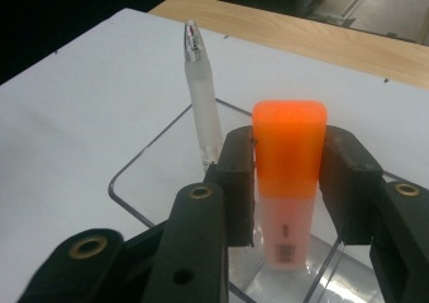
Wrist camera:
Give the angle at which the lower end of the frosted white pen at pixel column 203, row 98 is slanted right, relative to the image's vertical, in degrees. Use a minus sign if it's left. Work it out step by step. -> Ends: lower column 215, row 169; upper column 189, row 20
Result: 10
